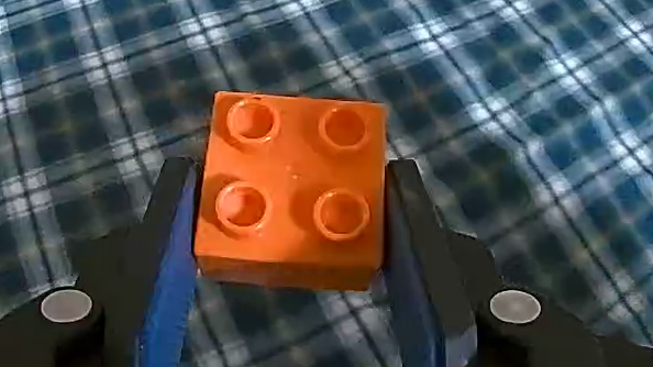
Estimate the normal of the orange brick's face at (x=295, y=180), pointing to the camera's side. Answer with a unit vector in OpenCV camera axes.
[0.09, -0.33, -0.94]
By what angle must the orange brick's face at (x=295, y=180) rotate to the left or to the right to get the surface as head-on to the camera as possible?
turn it to the left by 3 degrees
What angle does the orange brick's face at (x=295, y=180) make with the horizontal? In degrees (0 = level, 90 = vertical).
9 degrees
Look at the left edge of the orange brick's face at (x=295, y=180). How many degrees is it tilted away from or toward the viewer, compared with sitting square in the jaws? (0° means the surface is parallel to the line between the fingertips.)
toward the viewer by 1 degree
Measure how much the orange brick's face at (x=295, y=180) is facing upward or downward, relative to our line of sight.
upward by 20 degrees
